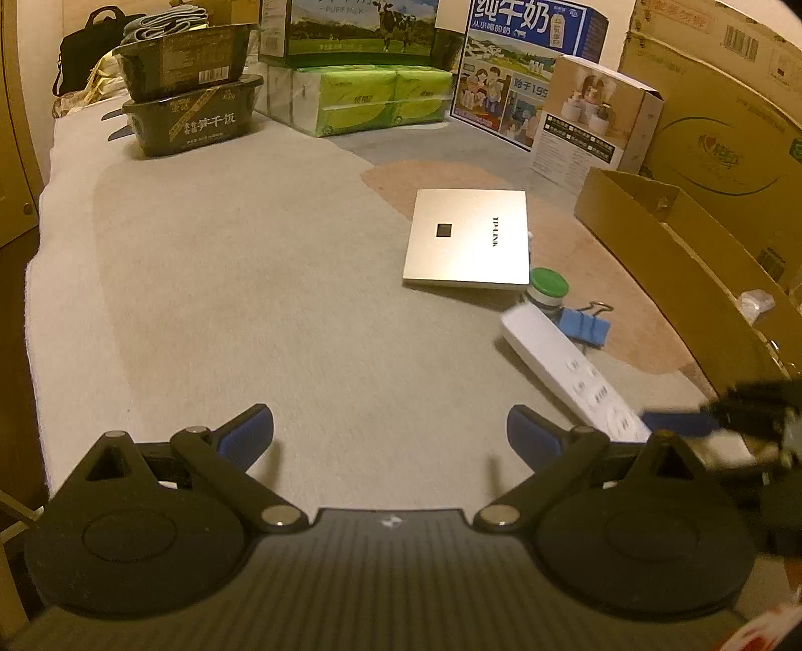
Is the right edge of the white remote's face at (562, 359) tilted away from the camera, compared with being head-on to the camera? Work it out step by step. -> Normal (right, down, forward): x=0.16, y=-0.58, z=-0.80
Result: yes
